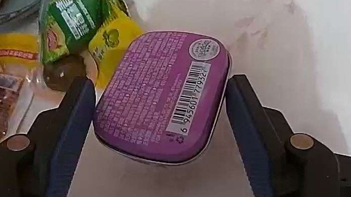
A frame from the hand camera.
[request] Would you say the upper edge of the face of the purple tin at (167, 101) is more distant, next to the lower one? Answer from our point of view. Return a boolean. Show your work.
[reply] Normal (right, down, forward): x=-0.14, y=-0.43, z=-0.89
Result: True
